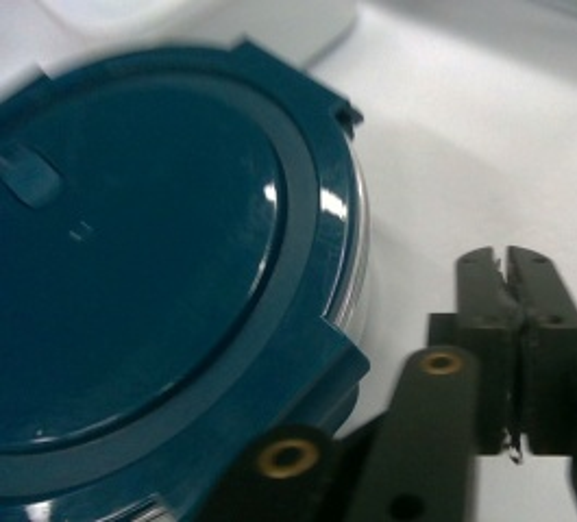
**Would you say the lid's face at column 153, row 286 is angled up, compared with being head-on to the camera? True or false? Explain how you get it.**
Normal (right, down, forward): x=-0.38, y=-0.41, z=-0.83
Result: True

